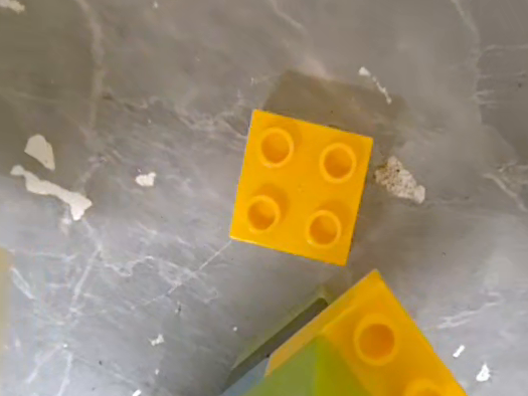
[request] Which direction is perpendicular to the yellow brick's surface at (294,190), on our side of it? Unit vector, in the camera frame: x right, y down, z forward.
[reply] [-0.09, 0.03, -1.00]
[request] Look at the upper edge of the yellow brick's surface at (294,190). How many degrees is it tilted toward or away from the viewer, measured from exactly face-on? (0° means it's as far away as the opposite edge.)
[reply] Toward the viewer by 1°.
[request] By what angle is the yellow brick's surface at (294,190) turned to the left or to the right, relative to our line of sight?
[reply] To the left by 3°.
